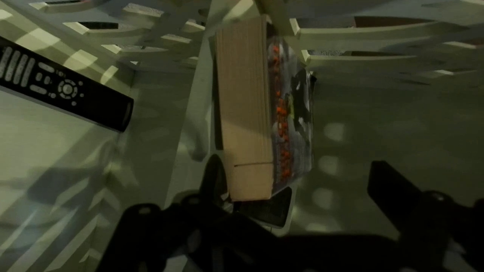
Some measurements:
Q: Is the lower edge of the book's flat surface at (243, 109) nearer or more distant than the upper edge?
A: nearer
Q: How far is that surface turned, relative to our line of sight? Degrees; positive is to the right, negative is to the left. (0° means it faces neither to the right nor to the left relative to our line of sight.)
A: -17
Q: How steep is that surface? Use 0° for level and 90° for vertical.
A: 83°
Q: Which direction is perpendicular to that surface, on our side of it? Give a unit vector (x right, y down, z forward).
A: [-0.30, -0.11, -0.95]
